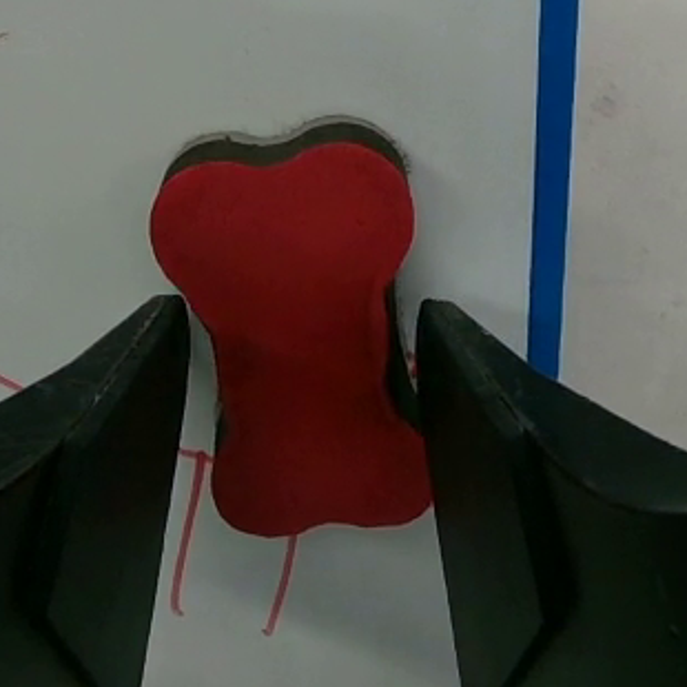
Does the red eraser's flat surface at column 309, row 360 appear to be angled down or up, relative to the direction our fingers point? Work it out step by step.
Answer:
Normal (right, down, forward): x=0.01, y=0.48, z=-0.87
Fingers: x=-0.03, y=-0.86, z=0.51
Result: Up
